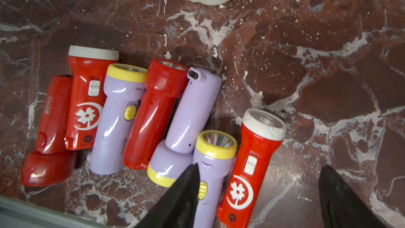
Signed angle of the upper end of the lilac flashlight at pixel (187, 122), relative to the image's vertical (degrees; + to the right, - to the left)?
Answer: 25
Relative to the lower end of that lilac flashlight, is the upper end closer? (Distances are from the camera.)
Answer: Yes.
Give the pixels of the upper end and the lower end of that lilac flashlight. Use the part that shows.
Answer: (211, 72) and (158, 184)
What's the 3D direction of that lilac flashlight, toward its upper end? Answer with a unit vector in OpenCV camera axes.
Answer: (0.42, -0.88, -0.24)
